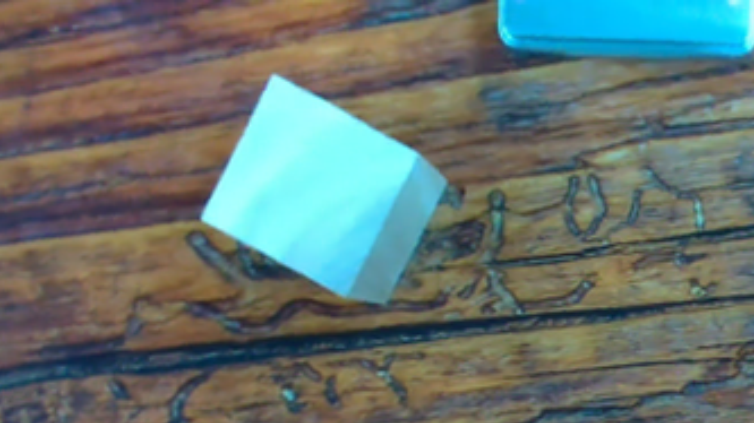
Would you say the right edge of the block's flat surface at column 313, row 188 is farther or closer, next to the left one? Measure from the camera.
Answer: Closer.
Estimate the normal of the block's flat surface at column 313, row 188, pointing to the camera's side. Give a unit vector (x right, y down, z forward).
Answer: [-0.24, -0.12, -0.96]
